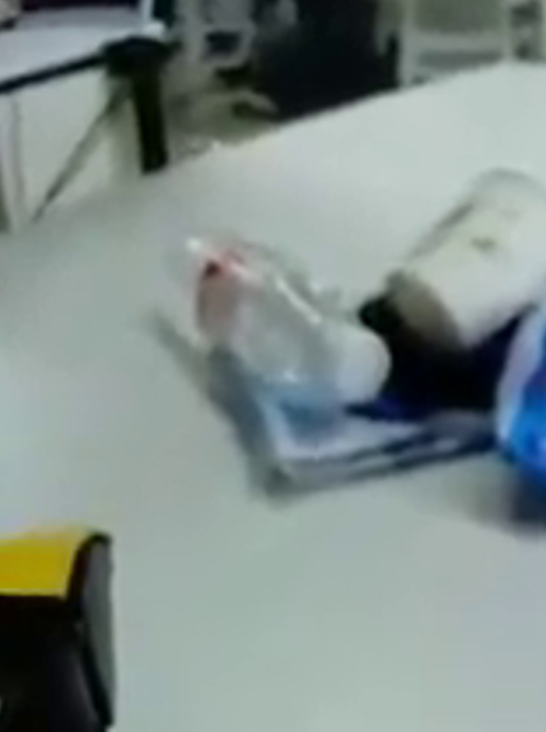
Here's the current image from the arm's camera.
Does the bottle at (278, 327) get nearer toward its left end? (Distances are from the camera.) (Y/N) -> N
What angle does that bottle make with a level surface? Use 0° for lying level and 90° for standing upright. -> 14°
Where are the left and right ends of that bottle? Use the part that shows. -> (188, 246) and (371, 405)
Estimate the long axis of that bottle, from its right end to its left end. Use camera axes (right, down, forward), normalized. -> x=-0.60, y=-0.54, z=0.59
